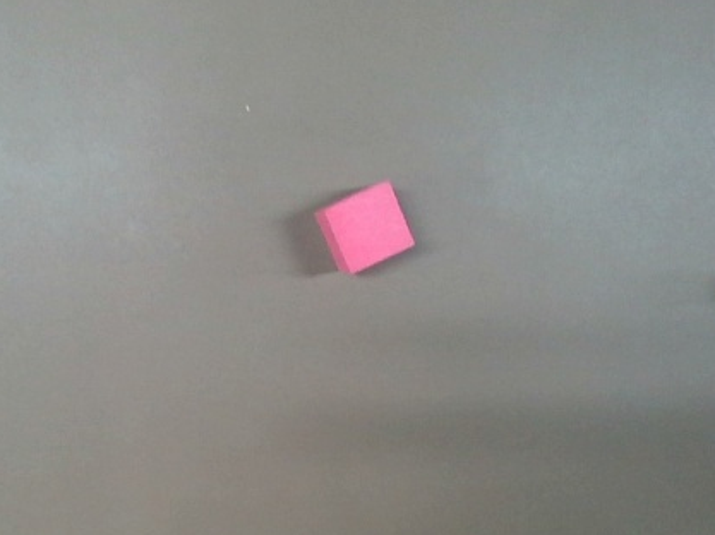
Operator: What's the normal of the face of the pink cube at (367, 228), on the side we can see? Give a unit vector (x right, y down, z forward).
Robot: x=0.14, y=0.05, z=-0.99
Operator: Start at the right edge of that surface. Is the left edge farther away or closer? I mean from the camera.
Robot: closer
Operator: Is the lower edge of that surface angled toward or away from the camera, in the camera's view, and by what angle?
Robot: 0 degrees
